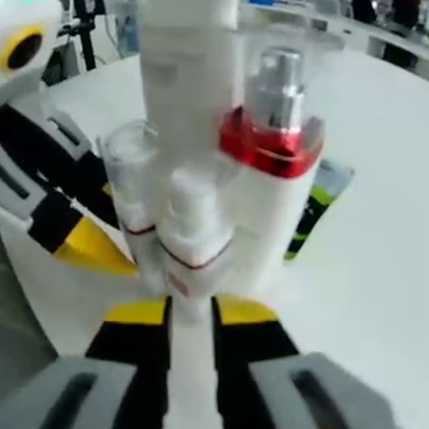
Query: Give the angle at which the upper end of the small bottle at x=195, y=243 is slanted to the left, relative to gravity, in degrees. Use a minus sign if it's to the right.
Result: -1
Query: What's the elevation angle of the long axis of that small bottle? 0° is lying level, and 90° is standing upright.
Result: 81°
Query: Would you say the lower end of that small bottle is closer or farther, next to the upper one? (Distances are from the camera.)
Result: Farther
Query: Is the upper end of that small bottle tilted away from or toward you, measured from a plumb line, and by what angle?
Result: Away by 9°
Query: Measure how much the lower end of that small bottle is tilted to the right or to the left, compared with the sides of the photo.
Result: Right by 1°
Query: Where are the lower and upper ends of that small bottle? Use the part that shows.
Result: x=196, y=320 and x=194, y=165
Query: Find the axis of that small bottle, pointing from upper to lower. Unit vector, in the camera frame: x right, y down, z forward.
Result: (-0.03, 0.76, 0.65)
